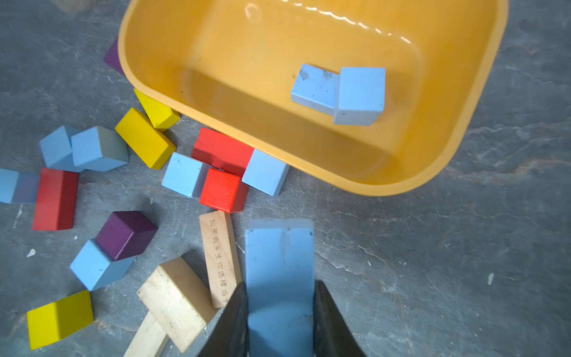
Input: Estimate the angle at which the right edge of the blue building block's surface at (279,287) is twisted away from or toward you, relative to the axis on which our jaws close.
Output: 0°
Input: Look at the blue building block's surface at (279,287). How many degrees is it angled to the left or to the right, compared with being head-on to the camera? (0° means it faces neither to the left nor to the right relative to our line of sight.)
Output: 0°
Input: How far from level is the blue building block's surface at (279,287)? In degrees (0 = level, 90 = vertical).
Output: 9°
